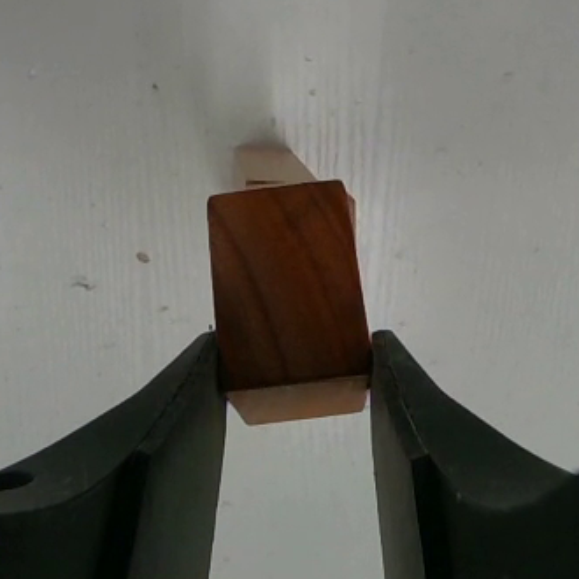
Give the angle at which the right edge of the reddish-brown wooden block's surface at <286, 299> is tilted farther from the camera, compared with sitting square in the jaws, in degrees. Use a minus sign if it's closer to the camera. 3
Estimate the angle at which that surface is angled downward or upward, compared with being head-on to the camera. Up by 13°.
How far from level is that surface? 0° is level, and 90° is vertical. 34°.
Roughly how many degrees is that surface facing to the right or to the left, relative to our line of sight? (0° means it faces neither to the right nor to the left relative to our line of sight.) Left by 1°.
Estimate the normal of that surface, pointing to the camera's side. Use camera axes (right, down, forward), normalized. (-0.01, -0.23, -0.97)
